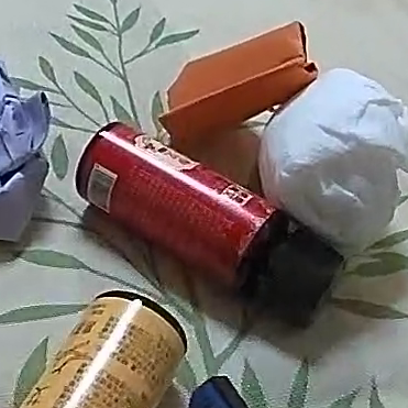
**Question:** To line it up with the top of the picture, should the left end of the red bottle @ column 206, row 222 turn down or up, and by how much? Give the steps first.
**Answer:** Ends: left column 83, row 152; right column 326, row 295
Result: turn it down by 31 degrees

